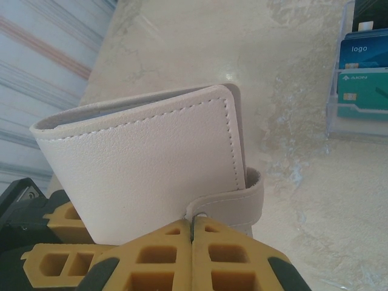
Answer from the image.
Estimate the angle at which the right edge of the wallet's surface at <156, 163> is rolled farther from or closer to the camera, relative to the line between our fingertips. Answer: farther from the camera by 3°
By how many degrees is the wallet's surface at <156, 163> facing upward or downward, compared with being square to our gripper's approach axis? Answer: downward by 5°
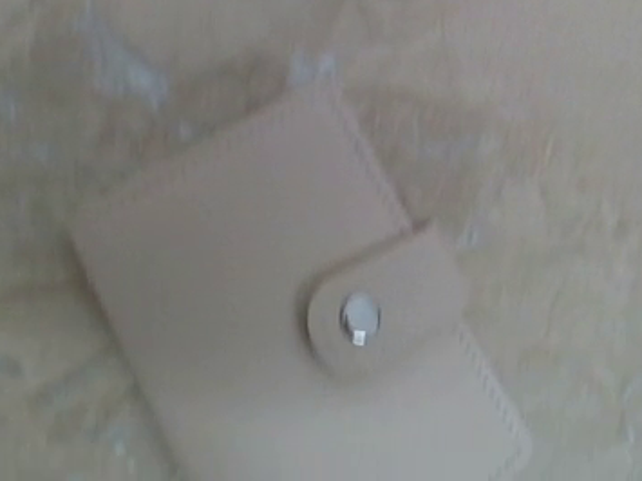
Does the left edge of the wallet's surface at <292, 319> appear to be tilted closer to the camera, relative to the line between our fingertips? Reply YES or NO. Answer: YES
